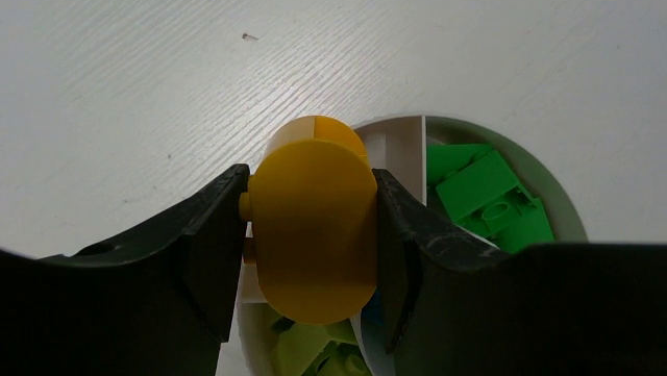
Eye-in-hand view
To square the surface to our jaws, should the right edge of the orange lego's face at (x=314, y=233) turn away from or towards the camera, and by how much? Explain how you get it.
Normal (right, down, forward): [0.00, 0.31, -0.95]
Line between the fingertips: [1.00, 0.00, 0.01]
Result: 0°
